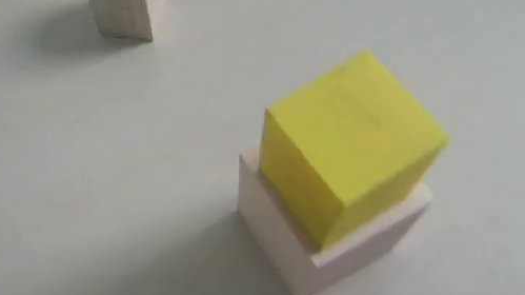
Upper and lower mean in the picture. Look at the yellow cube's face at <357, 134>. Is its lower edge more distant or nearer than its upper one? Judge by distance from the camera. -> nearer
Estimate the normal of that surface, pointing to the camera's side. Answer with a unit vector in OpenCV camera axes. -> x=0.06, y=-0.51, z=-0.86
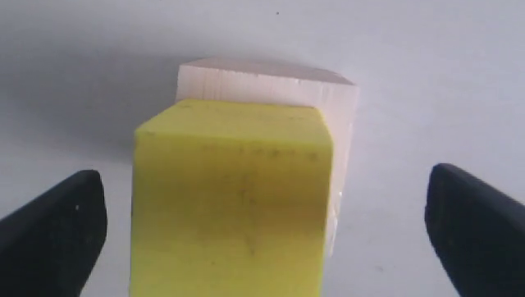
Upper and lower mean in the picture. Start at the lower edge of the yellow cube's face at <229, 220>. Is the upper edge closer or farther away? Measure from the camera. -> closer
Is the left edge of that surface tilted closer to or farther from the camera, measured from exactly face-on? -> farther
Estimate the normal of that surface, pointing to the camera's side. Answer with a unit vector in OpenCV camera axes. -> x=-0.07, y=0.31, z=-0.95
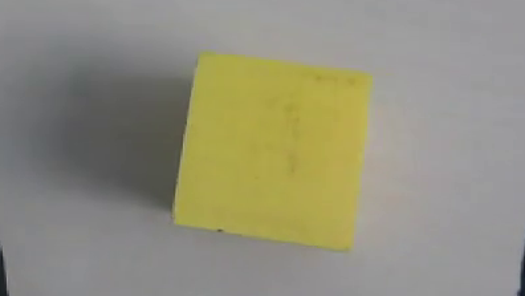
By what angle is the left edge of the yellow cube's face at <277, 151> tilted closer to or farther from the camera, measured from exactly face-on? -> 3 degrees farther
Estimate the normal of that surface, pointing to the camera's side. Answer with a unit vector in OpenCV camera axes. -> x=-0.08, y=-0.13, z=-0.99
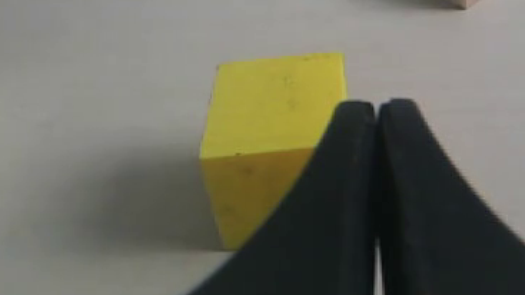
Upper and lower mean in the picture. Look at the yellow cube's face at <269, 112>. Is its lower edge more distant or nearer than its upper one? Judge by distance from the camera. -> nearer
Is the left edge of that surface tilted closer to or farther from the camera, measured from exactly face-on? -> farther
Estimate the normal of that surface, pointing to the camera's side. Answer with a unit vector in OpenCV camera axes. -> x=-0.19, y=-0.69, z=-0.70
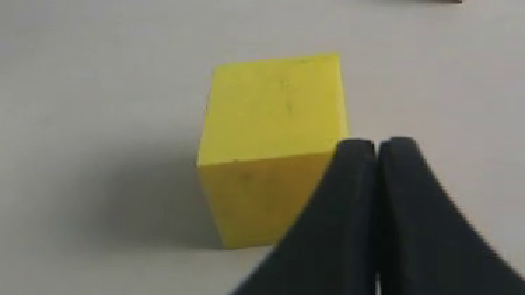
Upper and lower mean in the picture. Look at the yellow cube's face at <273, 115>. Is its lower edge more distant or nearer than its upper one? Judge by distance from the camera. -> nearer
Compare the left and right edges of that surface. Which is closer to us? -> right
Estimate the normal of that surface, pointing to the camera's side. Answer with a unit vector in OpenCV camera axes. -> x=-0.20, y=-0.65, z=-0.74
